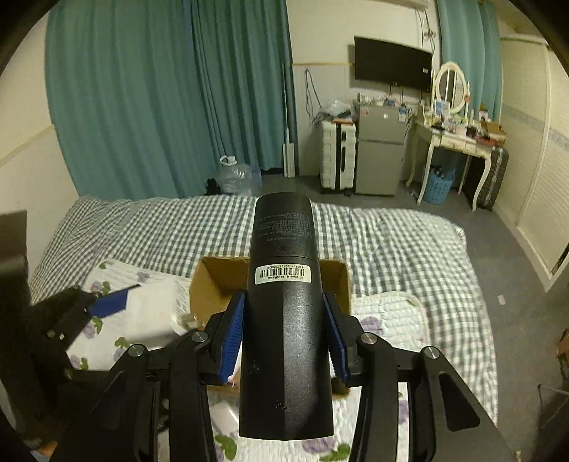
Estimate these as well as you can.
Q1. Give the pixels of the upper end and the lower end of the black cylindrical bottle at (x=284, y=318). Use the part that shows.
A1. (x=283, y=192) and (x=286, y=441)

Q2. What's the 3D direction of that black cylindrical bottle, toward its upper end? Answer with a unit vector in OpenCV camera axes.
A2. (-0.01, -0.77, 0.64)

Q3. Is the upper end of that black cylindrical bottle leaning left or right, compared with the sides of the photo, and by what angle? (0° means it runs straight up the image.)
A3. 1° left.

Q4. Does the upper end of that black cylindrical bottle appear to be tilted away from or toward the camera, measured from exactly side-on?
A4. Away from the camera.

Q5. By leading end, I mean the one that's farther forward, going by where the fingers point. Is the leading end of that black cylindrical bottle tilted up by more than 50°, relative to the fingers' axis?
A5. No.

